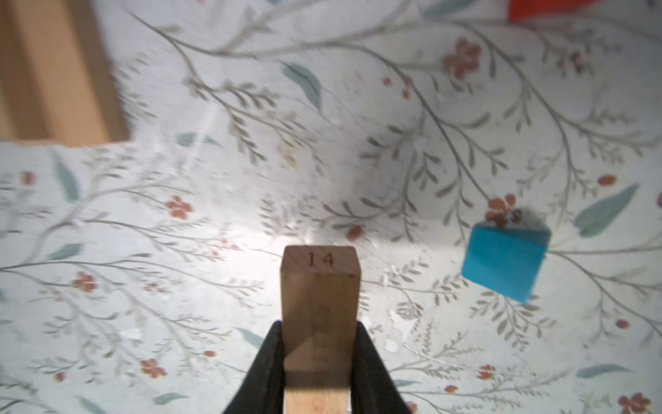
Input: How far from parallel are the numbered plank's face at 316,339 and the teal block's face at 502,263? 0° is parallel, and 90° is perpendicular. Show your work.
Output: Normal (right, down, forward): (0.05, 0.39, -0.92)
Other normal: (-0.70, 0.14, -0.70)
Result: 49 deg
